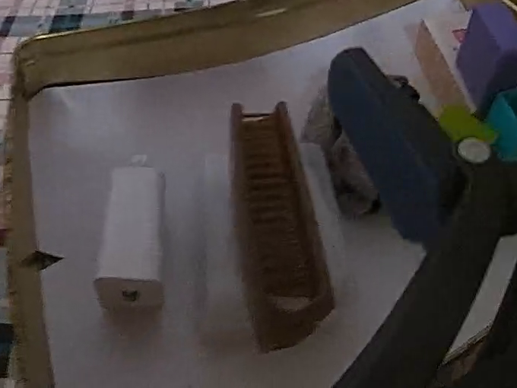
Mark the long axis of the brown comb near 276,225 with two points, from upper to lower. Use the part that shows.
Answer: 251,101 and 296,346
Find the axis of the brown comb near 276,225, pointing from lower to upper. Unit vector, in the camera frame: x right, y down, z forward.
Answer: (-0.16, -0.84, 0.52)
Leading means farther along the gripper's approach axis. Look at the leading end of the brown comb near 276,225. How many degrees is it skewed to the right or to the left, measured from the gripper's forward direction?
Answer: right by 3°
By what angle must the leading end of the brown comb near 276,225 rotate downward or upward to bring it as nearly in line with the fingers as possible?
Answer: turn it down by 8°
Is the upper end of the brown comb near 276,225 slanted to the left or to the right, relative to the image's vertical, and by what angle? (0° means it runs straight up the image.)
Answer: left by 10°
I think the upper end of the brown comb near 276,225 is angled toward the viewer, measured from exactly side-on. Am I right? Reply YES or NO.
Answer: NO
